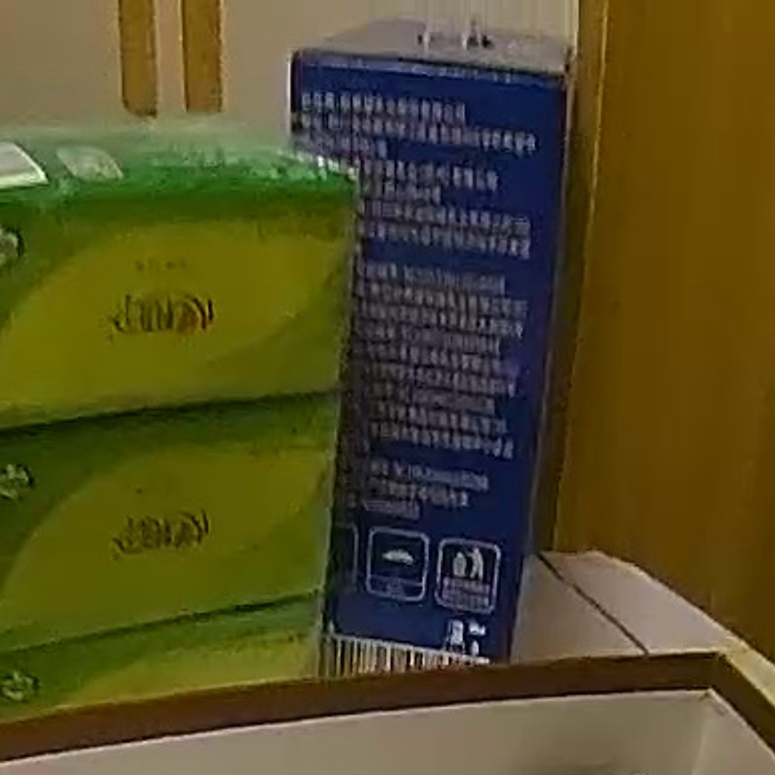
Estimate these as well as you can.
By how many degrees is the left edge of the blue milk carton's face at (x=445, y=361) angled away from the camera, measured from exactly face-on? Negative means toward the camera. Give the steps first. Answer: Normal (right, down, forward): [-0.11, 0.30, -0.95]
Result: 5
